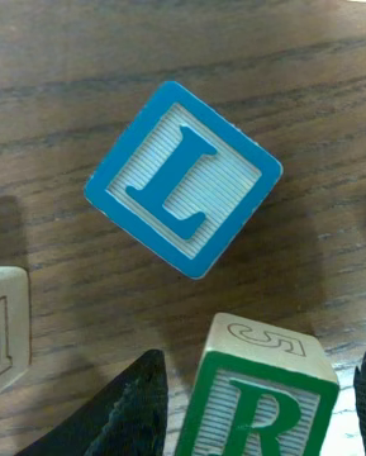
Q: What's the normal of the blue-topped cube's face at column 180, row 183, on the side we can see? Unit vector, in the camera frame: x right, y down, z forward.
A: (-0.15, 0.05, -0.99)
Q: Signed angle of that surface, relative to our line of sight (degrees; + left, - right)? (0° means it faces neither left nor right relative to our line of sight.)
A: 9
